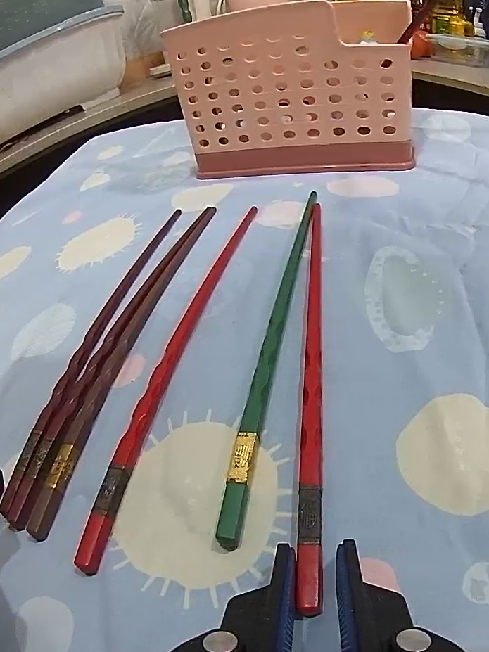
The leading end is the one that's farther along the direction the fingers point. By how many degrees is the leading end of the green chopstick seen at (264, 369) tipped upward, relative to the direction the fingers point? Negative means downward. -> 42
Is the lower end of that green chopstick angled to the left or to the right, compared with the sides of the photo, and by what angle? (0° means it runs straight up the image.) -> 14° to the left
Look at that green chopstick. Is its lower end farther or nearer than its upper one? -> Nearer
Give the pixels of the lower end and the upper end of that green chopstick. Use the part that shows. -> (223, 549) and (314, 193)
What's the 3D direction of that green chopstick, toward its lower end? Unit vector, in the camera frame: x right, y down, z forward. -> [-0.21, 0.65, -0.73]
